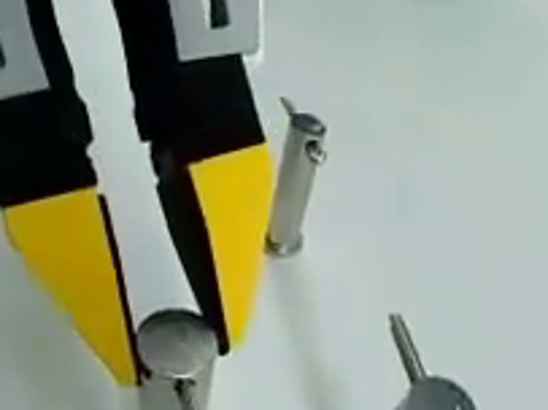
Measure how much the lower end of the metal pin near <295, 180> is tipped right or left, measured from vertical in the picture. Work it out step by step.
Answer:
Ends: lower <278, 256>; upper <312, 104>
Result: 13 degrees left
